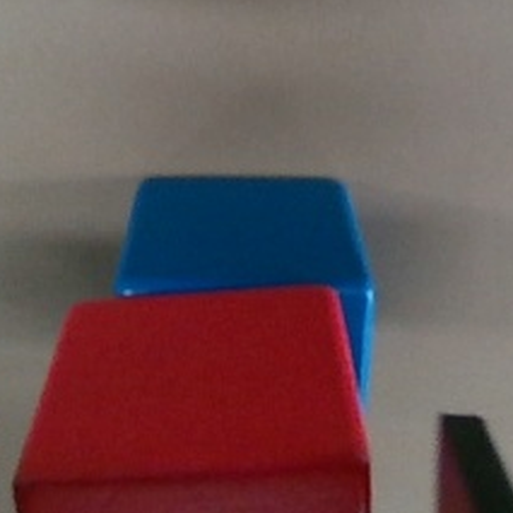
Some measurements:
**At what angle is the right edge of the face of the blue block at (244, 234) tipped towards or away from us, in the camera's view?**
2° away from us.

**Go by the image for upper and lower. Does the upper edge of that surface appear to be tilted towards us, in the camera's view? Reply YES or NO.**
NO

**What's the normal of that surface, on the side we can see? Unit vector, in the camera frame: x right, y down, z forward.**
[0.02, -0.87, -0.49]

